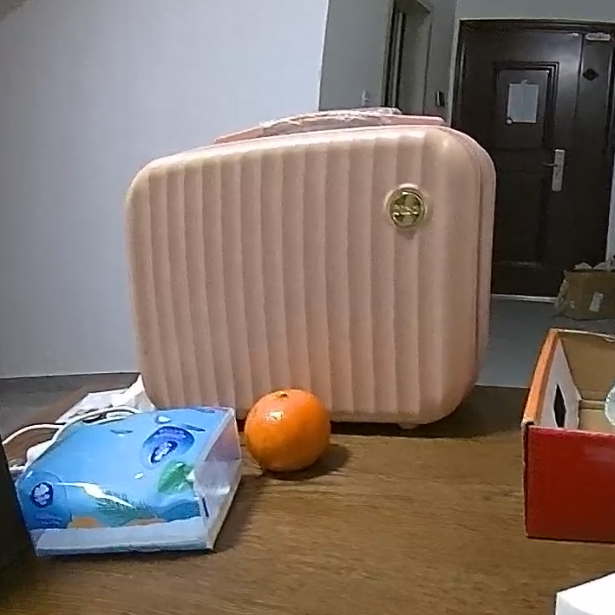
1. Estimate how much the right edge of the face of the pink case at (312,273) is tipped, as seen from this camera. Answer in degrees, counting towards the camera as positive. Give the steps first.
Normal (right, down, forward): x=-0.38, y=0.21, z=-0.90
Result: 22
